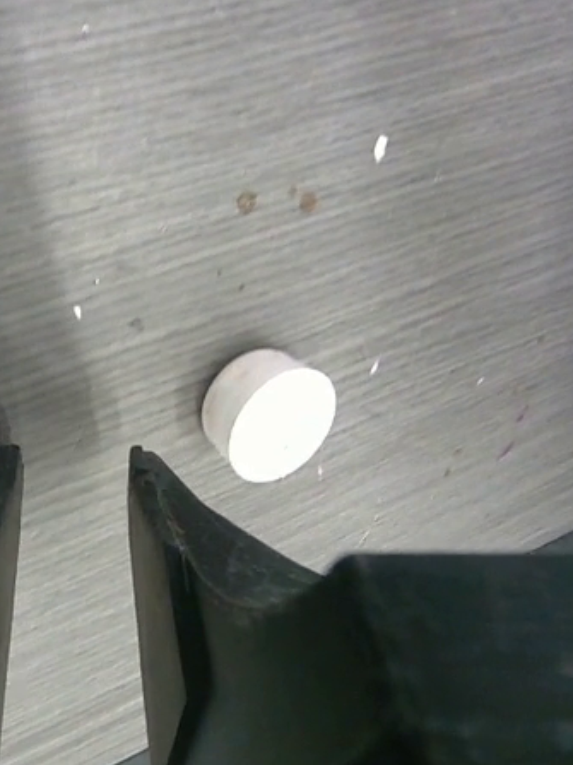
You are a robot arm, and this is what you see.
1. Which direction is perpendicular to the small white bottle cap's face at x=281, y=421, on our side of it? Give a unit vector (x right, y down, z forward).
[0.62, 0.41, -0.67]
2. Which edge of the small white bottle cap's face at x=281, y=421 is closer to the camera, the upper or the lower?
upper
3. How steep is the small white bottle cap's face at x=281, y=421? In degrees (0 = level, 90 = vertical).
3°
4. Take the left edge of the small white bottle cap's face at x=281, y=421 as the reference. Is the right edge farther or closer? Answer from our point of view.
farther
